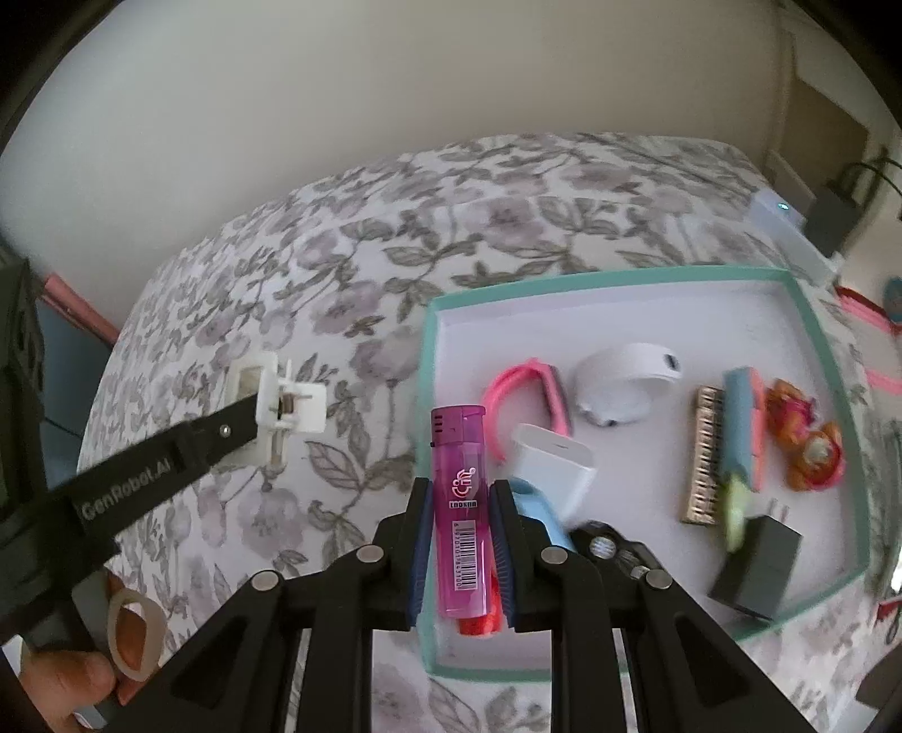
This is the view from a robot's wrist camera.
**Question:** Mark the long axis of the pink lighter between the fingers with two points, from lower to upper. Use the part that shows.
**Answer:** 467,617 and 456,406

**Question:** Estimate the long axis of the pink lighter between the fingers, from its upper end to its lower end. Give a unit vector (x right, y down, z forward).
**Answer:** x=0.04, y=0.92, z=-0.39

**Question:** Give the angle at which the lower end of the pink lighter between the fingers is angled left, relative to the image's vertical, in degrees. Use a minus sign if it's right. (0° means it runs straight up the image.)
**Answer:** -3

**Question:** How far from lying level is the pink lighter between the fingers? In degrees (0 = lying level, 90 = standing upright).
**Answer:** 6 degrees

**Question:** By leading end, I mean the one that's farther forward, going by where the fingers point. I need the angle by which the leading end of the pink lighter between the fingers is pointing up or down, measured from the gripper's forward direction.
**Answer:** up by 57 degrees

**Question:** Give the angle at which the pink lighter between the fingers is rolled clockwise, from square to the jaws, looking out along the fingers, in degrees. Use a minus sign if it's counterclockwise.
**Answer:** -4

